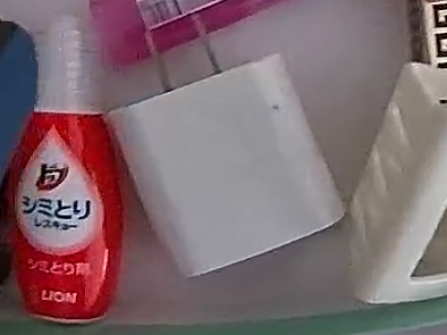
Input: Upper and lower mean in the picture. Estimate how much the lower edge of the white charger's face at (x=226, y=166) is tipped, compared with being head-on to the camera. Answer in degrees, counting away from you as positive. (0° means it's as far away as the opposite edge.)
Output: 6
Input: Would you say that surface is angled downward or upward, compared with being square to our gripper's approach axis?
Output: up
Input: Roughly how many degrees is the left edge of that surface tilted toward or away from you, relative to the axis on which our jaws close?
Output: toward by 1 degree
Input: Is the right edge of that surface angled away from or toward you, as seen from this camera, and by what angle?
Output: 0 degrees
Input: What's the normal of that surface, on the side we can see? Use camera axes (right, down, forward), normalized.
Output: (-0.01, 0.10, -0.99)
